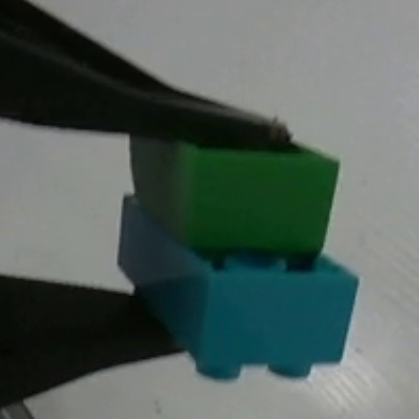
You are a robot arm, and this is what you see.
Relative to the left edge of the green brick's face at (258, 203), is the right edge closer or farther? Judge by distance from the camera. Farther.
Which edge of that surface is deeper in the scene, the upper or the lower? Lower.
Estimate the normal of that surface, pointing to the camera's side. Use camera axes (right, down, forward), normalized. [0.30, 0.19, -0.93]
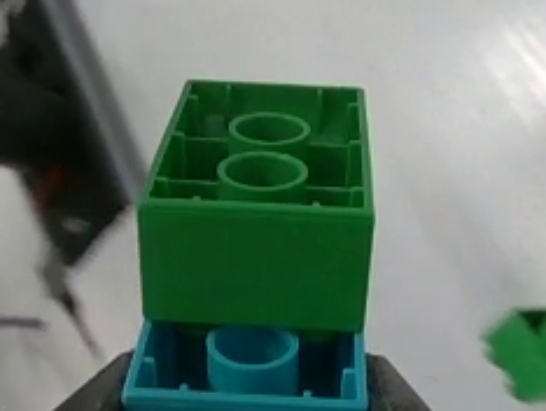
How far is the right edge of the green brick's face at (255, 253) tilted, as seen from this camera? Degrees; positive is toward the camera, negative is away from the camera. 4
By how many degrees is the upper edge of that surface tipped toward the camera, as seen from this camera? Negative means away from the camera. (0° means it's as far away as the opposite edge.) 29
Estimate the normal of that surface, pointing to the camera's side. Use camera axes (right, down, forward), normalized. [-0.04, 0.44, -0.90]
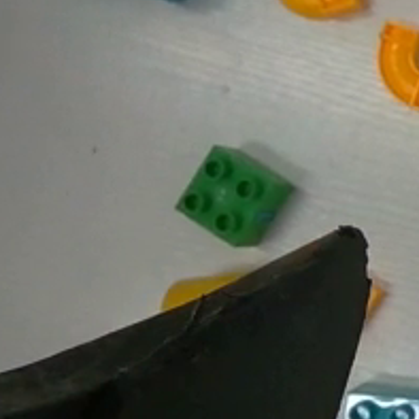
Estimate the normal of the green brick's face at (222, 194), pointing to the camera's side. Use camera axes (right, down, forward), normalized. [-0.45, -0.05, -0.89]
